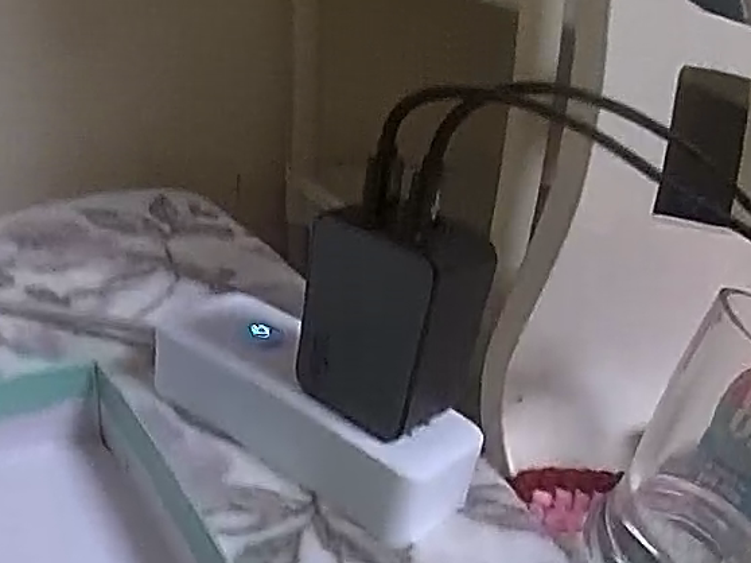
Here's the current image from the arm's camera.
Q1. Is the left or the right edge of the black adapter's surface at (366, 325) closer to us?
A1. right

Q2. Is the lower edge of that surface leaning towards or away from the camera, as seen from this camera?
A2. away

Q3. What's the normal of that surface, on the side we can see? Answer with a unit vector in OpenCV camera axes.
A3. x=-0.53, y=0.27, z=-0.80

